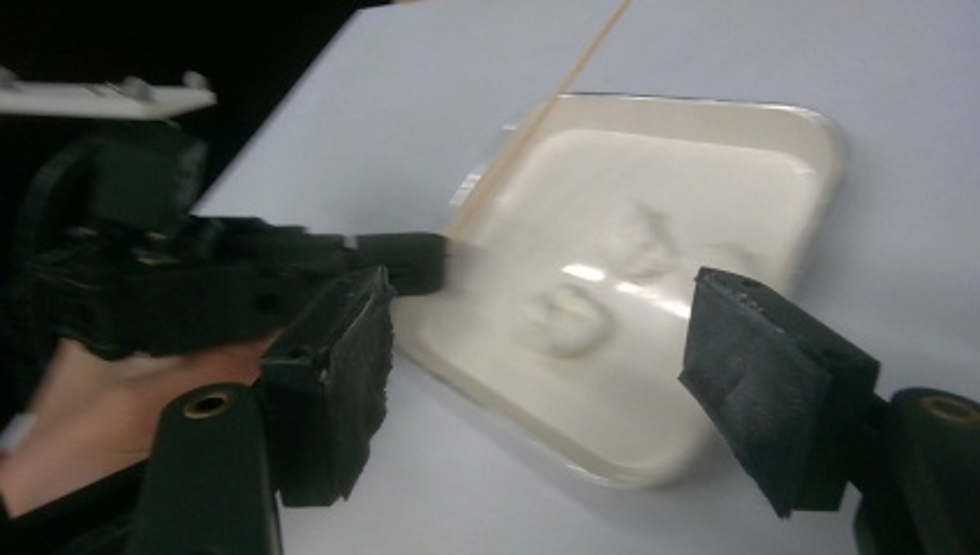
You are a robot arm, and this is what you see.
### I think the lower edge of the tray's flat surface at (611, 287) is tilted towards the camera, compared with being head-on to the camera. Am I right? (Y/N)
Y

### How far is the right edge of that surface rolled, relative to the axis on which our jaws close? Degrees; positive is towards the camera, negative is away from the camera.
29

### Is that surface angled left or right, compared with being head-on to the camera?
left

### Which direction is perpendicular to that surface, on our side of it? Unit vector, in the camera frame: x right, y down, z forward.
(-0.48, -0.49, -0.72)

